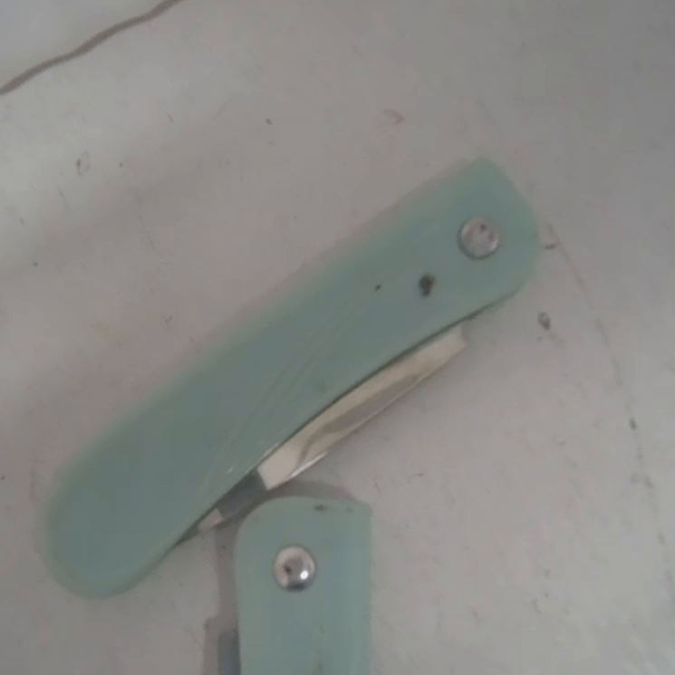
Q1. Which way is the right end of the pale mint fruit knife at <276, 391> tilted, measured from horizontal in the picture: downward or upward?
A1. Upward.

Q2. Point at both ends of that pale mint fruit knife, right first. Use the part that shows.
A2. <523, 199> and <50, 569>

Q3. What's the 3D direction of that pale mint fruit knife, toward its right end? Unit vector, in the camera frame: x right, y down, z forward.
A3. (0.79, -0.57, 0.23)

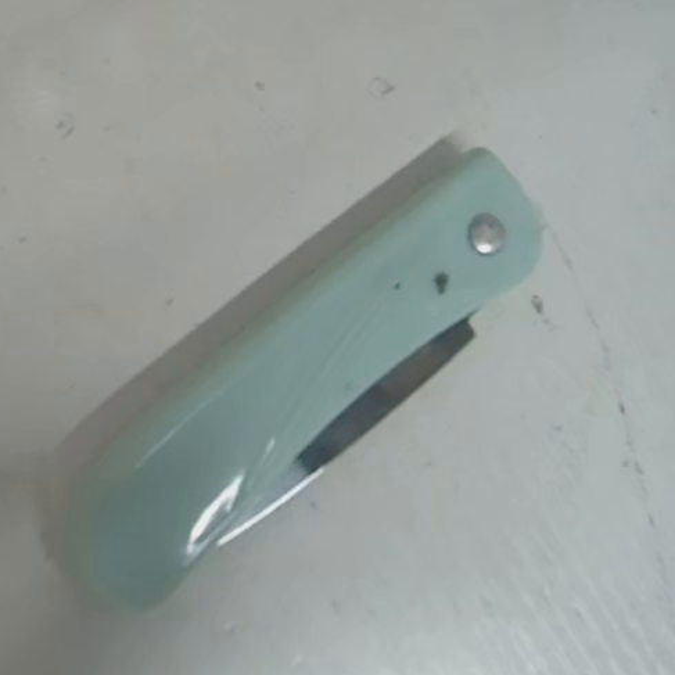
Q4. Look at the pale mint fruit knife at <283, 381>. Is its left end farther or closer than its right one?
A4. Closer.

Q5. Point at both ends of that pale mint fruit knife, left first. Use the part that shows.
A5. <63, 571> and <518, 180>

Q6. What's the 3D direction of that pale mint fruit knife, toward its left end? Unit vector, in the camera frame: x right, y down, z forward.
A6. (-0.73, 0.62, -0.30)

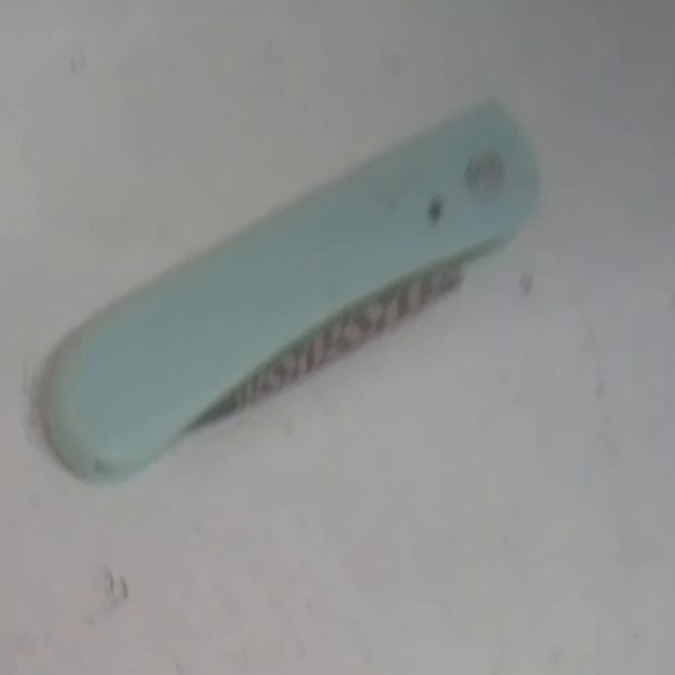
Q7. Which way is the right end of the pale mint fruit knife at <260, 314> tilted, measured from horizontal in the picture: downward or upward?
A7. Upward.

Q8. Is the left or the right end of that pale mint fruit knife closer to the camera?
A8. The left end.

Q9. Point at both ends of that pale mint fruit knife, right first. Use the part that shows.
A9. <535, 161> and <48, 434>

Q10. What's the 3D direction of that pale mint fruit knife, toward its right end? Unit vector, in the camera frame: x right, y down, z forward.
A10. (0.76, -0.35, 0.55)

